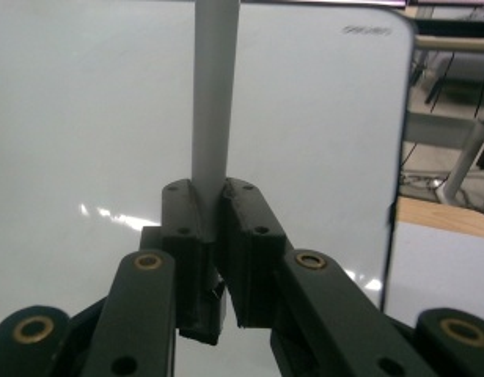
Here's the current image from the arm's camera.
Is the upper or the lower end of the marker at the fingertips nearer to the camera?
The upper end
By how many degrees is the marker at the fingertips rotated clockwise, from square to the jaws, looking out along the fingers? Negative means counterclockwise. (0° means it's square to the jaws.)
0
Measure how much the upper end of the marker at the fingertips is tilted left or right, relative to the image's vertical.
2 degrees right
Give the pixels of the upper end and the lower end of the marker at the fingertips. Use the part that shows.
<215, 0> and <207, 239>
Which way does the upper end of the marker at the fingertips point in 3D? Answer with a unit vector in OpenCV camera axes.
[0.07, -0.93, -0.35]
